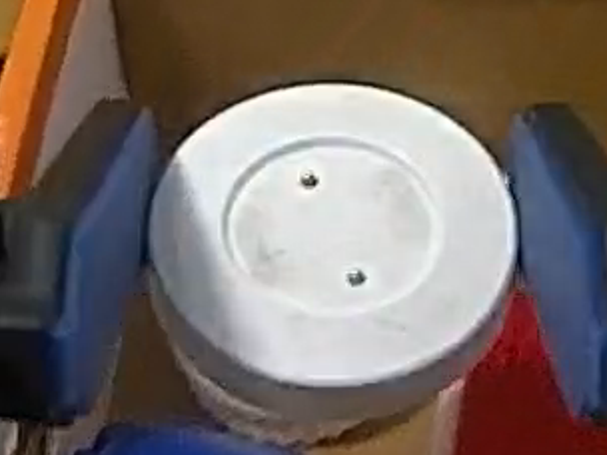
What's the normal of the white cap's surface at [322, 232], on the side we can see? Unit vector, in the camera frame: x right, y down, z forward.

(0.02, -0.46, -0.89)

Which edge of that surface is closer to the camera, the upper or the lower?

the lower edge

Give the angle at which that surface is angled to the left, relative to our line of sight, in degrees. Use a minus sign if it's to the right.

-2

